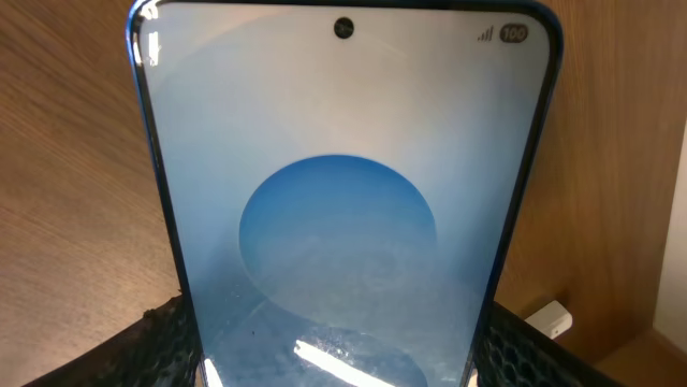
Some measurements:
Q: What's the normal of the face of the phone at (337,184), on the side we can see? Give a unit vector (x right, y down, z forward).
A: [-0.03, 0.42, -0.91]
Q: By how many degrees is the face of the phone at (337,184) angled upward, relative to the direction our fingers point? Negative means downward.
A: 1
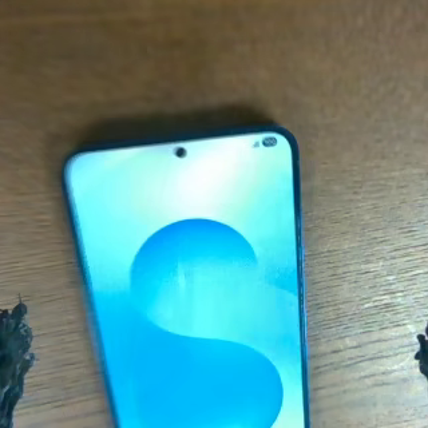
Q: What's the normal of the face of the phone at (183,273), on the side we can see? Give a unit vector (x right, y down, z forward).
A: [0.09, 0.32, -0.94]
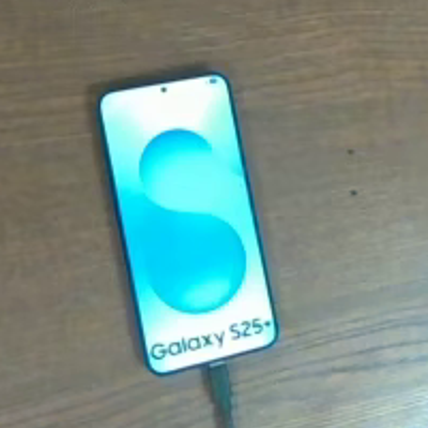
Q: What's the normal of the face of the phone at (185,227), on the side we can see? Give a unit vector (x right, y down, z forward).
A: [0.16, 0.05, -0.99]
